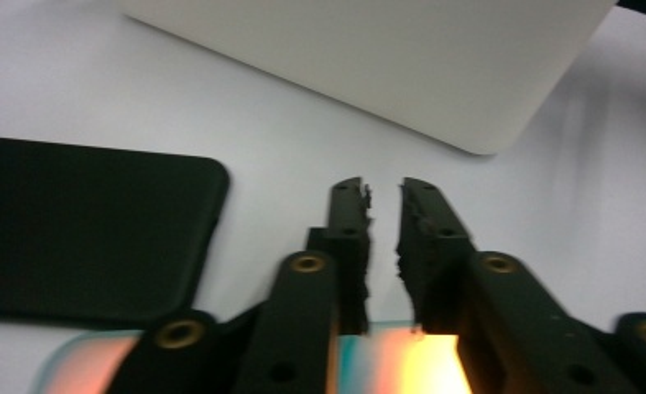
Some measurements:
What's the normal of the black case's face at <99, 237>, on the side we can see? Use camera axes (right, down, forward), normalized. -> x=0.04, y=-0.58, z=-0.81
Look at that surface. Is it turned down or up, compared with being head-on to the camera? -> Up
